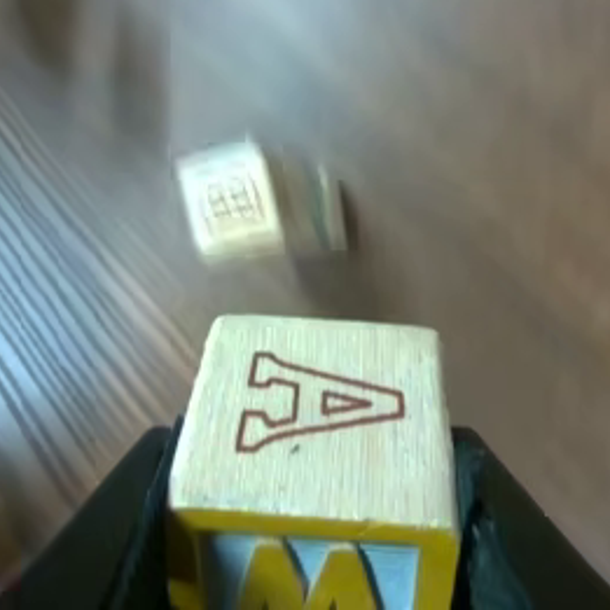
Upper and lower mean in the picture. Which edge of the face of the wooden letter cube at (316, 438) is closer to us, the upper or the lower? The lower edge.
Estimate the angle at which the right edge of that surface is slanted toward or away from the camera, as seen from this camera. 0°.
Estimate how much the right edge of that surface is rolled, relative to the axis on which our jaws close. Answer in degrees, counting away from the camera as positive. 0
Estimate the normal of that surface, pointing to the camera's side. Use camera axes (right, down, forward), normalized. x=0.00, y=-0.73, z=-0.68
